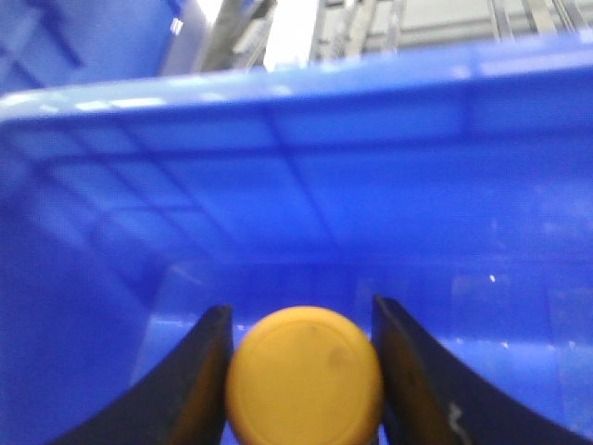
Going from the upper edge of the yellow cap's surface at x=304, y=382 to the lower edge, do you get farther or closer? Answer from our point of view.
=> Closer
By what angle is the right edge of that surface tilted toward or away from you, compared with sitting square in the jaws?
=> 2 degrees toward me
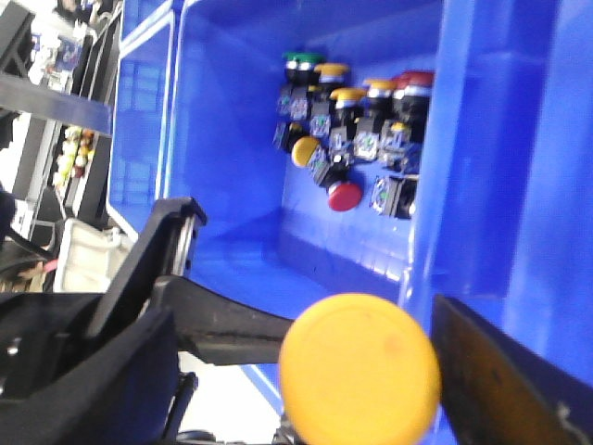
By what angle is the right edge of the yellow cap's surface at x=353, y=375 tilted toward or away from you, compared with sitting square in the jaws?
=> 3 degrees toward me
